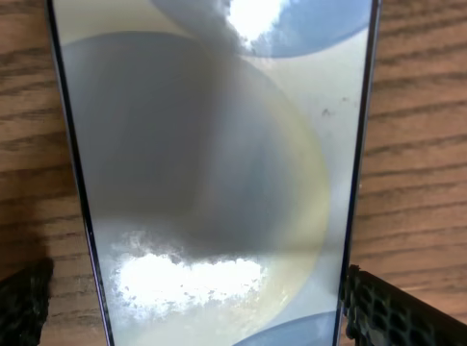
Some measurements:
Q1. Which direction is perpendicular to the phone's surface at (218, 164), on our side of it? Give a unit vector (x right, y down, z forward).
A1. (0.15, 0.34, -0.93)

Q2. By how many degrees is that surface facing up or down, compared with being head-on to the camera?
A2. Down by 19°

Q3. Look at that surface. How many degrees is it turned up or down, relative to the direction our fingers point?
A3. Up by 6°

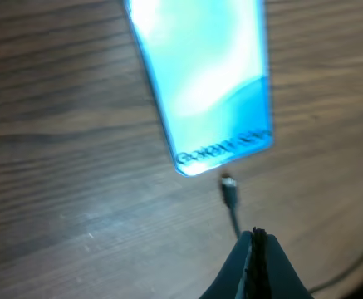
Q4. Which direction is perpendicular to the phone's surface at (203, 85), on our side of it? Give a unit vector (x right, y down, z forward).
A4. (0.22, 0.43, -0.88)

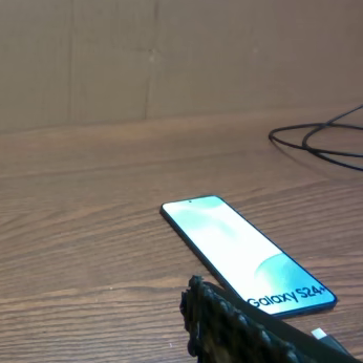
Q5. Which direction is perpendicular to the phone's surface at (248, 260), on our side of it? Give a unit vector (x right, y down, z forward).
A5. (0.15, -0.84, -0.52)

